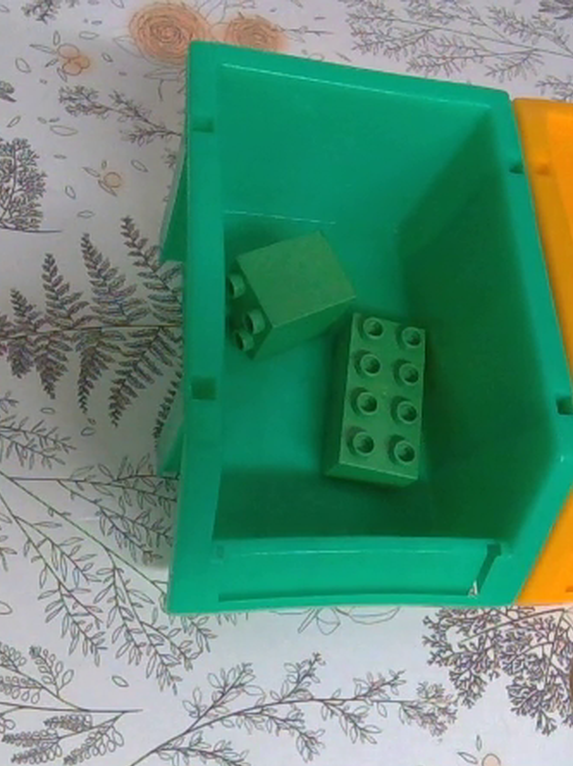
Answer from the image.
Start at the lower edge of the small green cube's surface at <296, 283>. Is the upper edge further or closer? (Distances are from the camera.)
further
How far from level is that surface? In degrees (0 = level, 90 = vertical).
2°
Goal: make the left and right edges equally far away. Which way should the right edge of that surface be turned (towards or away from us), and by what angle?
turn it 19° towards us
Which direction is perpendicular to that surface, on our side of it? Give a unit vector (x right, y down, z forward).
(0.27, -0.34, -0.90)
